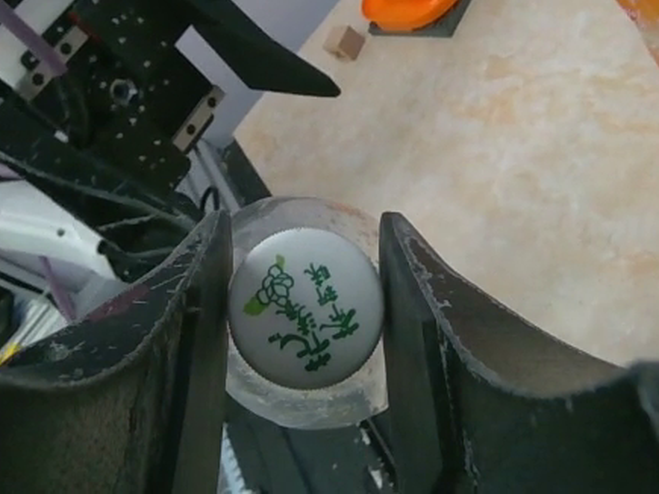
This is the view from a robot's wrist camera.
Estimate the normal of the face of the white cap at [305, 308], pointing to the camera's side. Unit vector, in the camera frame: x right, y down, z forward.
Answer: x=0.03, y=0.03, z=-1.00
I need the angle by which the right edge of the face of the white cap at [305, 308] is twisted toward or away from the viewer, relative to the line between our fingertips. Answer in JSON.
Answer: {"direction": "away", "degrees": 1}
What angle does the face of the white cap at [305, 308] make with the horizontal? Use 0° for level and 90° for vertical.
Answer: 54°
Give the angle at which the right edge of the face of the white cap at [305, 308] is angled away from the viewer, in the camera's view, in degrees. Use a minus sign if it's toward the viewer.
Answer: 0
